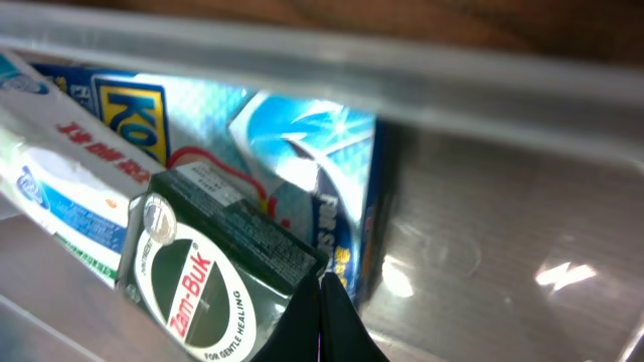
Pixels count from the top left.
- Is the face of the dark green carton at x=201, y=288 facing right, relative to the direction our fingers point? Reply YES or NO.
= NO
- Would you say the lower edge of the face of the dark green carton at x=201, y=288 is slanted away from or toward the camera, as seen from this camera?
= away from the camera
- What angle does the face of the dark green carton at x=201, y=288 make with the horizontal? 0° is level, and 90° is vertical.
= 6°
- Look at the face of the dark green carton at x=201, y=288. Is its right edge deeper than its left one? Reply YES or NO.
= NO
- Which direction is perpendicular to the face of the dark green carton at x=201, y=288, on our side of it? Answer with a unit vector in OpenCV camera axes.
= (-0.36, 0.18, -0.92)
